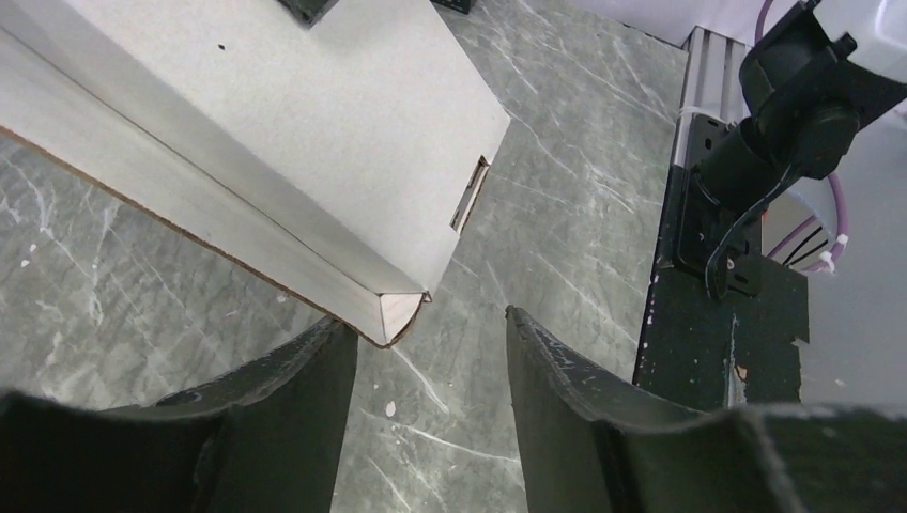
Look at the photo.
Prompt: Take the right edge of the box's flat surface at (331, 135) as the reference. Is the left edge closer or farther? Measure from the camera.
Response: closer

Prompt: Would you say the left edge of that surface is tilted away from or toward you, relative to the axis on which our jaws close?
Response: toward

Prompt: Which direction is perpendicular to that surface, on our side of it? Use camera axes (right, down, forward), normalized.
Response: (0.72, 0.03, -0.69)

